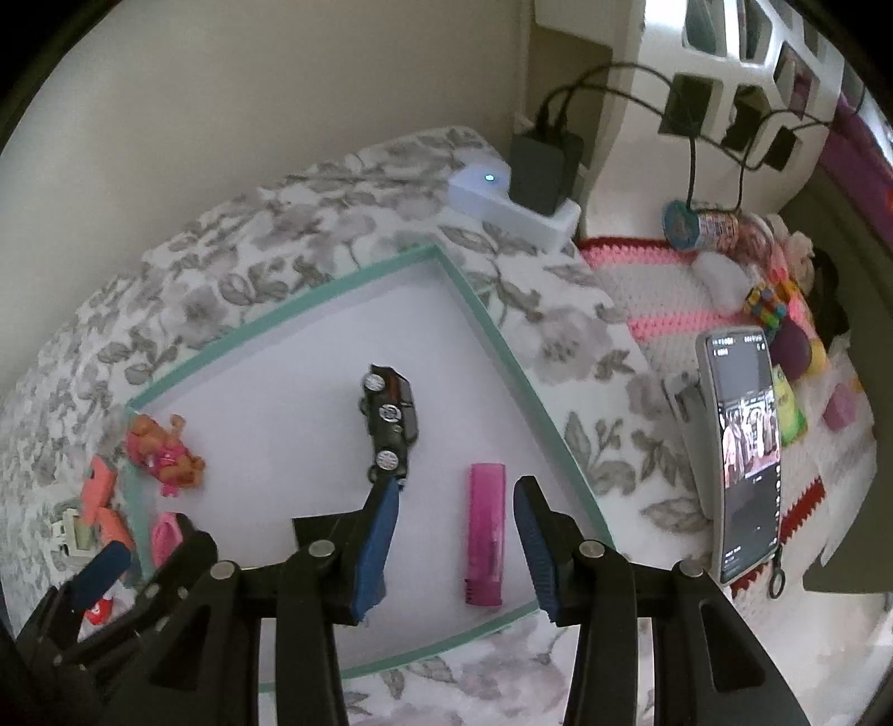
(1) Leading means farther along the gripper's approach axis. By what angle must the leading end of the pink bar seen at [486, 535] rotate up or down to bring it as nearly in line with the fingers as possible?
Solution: turn it 52 degrees down
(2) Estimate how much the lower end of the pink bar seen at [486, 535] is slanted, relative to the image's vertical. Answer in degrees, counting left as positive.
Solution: 3
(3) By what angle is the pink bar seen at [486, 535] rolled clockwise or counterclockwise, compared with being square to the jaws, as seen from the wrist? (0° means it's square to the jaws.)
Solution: 4 degrees clockwise
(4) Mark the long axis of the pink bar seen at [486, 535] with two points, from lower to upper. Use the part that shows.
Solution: [482, 606] and [489, 463]
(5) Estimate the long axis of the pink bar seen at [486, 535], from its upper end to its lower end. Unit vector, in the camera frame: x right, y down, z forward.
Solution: x=-0.06, y=0.88, z=-0.47
